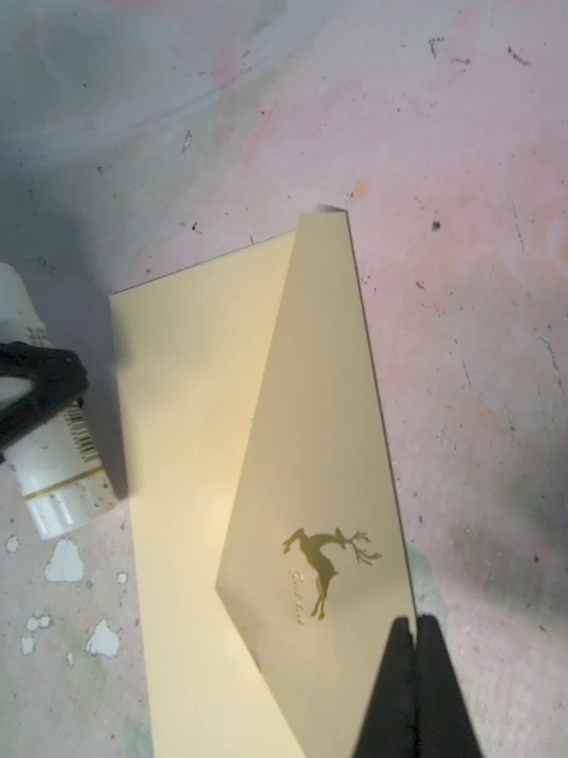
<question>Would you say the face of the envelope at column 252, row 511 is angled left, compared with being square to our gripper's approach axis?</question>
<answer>yes</answer>
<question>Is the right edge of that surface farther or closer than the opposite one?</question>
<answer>closer</answer>
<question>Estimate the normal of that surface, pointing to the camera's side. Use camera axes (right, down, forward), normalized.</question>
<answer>[-0.52, -0.11, -0.85]</answer>
